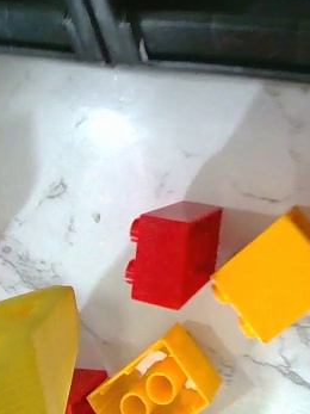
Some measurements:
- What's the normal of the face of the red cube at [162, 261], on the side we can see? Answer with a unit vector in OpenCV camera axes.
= x=-0.41, y=0.11, z=-0.91
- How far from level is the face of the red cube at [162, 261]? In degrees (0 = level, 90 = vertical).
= 1°
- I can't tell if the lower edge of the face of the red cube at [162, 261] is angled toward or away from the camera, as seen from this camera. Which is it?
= Away
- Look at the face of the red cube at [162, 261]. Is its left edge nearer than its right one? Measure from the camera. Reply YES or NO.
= NO
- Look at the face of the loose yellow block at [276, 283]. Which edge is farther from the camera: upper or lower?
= Lower
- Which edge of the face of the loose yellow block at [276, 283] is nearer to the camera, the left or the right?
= Right
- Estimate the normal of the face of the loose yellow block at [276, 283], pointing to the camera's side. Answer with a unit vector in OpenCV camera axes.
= x=-0.38, y=0.12, z=-0.92
